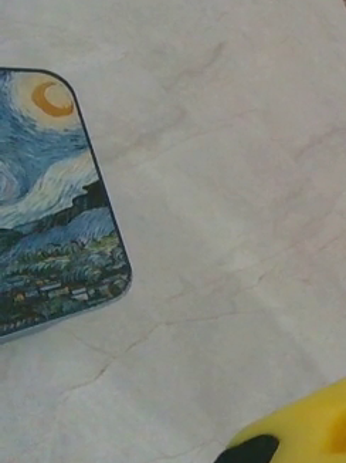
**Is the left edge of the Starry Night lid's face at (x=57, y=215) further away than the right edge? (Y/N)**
N

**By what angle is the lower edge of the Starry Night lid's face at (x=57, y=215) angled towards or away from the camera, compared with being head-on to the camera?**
19 degrees towards the camera

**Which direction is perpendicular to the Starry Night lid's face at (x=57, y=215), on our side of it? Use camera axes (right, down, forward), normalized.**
[0.53, -0.28, -0.80]

